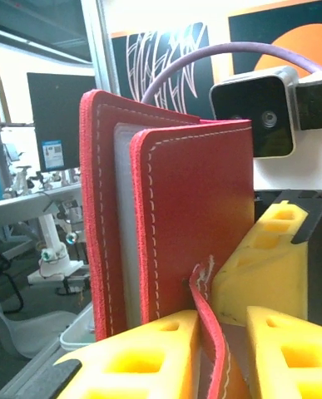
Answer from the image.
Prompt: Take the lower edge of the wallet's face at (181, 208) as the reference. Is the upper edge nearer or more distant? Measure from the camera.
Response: nearer

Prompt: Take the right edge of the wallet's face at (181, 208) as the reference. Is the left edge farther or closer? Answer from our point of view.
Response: closer

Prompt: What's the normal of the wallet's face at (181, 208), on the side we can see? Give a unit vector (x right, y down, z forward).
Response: [0.81, 0.08, -0.58]

